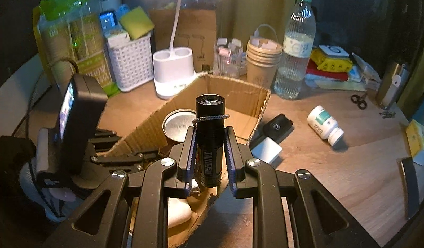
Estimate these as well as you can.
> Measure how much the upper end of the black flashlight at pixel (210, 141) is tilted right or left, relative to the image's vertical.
1 degree left
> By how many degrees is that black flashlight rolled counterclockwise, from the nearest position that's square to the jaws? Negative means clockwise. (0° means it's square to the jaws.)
1
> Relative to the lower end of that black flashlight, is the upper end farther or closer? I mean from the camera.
closer
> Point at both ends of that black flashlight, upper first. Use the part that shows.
(209, 93) and (211, 187)
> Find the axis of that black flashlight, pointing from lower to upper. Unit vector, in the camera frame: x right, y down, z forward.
x=-0.02, y=-0.92, z=-0.40
